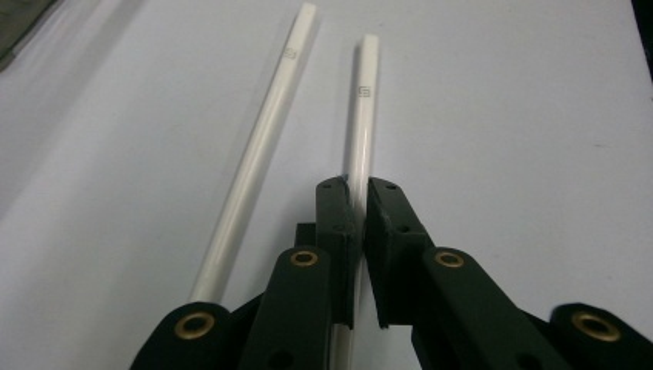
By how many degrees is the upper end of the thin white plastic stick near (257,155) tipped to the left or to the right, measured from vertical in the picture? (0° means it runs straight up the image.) right by 20°
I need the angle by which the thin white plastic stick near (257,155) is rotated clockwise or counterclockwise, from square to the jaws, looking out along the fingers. CW by 18°
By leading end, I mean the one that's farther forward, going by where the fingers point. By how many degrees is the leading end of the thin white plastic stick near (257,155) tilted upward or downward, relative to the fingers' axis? up by 48°
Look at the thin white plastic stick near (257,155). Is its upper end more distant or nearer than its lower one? more distant
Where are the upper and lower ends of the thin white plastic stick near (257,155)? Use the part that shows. (313,5) and (202,304)
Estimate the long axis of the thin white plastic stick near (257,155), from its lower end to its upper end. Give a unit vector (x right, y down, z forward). x=0.23, y=-0.89, z=0.40
